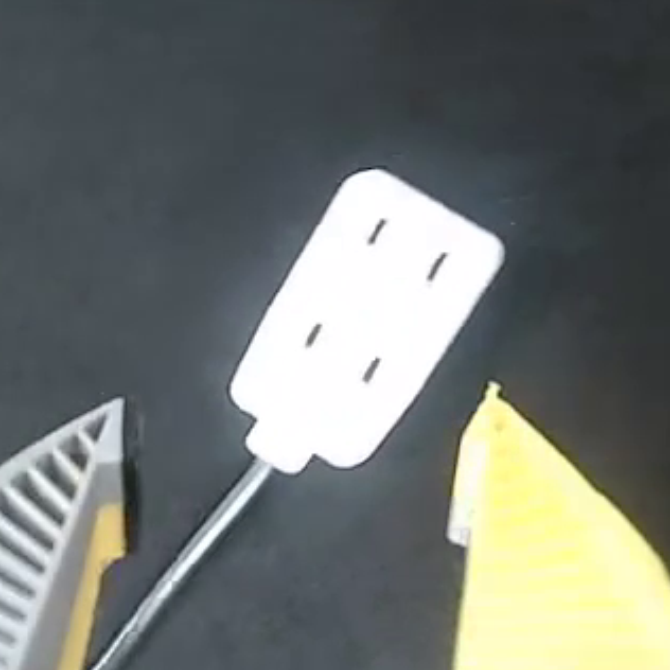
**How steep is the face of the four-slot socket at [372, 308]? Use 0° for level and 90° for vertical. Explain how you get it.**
Normal (right, down, forward): [-0.04, 0.06, -1.00]
Up: [0.03, 0.02, -1.00]
Result: 4°

